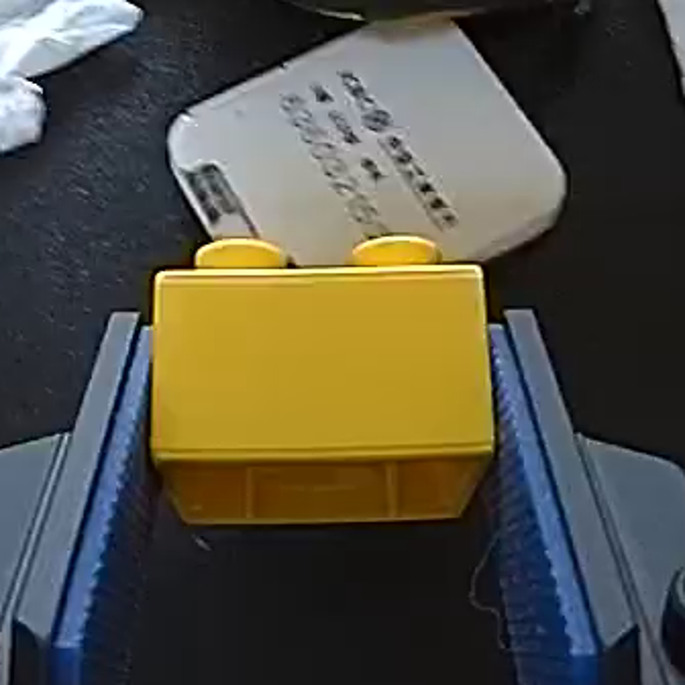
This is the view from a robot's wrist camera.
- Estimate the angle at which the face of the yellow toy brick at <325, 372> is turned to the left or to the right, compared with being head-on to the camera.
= Left by 1 degree
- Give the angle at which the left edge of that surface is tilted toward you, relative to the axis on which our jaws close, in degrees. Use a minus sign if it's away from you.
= -1
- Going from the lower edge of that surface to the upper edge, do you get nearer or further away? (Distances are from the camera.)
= Further away
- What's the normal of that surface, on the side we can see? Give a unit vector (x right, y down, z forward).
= (0.00, -0.32, -0.95)
